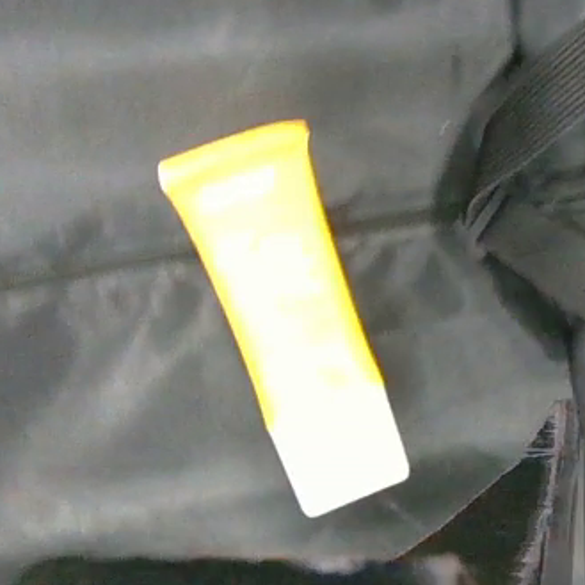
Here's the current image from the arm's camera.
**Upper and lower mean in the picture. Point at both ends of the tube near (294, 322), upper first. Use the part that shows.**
(233, 133) and (353, 502)

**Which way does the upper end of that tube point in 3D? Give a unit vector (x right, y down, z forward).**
x=-0.28, y=-0.95, z=0.11

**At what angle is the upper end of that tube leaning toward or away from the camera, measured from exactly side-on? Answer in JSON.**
{"direction": "away", "degrees": 5}

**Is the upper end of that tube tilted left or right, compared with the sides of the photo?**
Left.

